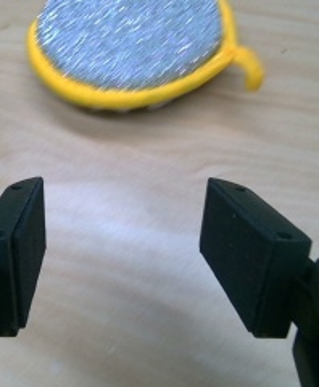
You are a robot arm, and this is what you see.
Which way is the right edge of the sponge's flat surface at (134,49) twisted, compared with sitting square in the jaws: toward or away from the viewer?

Toward.

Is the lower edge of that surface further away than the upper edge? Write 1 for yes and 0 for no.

0

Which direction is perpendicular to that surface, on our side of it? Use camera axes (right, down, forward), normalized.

[0.03, -0.40, -0.92]

